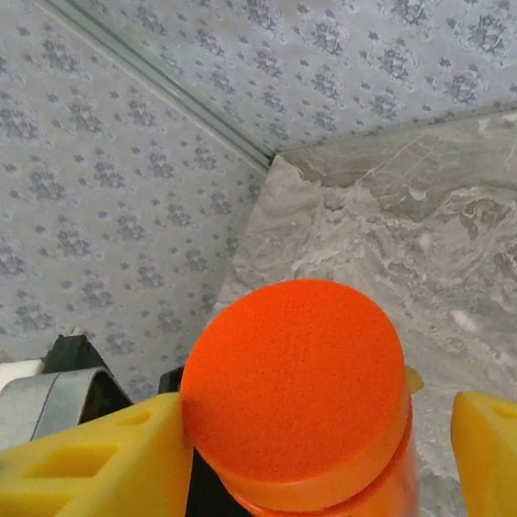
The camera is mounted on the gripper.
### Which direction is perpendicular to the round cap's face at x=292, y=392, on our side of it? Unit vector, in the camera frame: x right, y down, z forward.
[-0.25, -0.68, -0.69]

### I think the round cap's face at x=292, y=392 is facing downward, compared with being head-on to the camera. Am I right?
No.

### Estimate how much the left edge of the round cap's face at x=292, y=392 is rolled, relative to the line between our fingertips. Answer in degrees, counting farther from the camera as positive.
8

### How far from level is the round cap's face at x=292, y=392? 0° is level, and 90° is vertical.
32 degrees.

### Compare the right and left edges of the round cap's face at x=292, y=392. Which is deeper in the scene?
Left.

